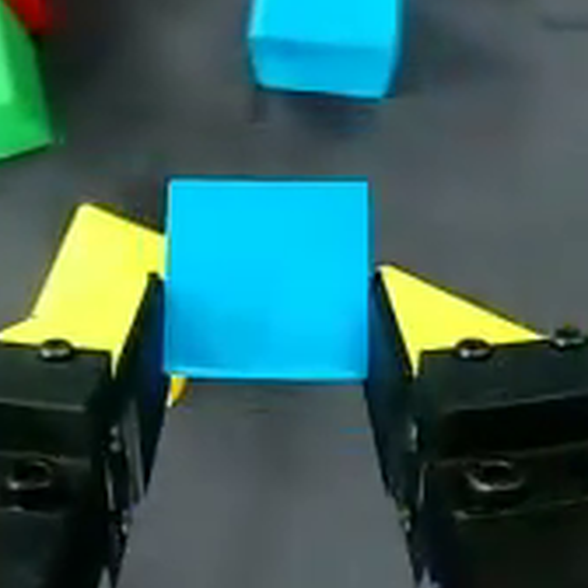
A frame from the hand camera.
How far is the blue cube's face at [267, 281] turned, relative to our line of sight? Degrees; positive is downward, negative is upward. -6
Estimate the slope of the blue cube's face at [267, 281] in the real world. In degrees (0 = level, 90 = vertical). 3 degrees
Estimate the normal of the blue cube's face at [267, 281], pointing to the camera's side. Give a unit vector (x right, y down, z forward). (0.02, -0.09, -1.00)
